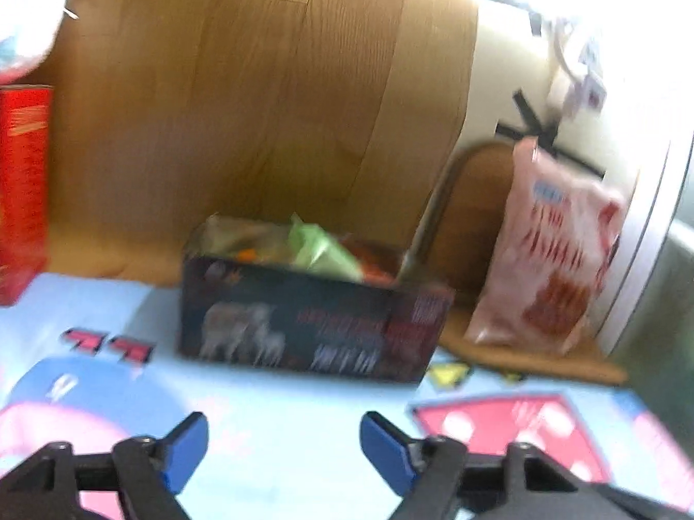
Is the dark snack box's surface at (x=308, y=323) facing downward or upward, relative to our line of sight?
Down
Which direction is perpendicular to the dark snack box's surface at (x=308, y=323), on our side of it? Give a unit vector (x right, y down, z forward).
[0.20, 0.31, -0.93]
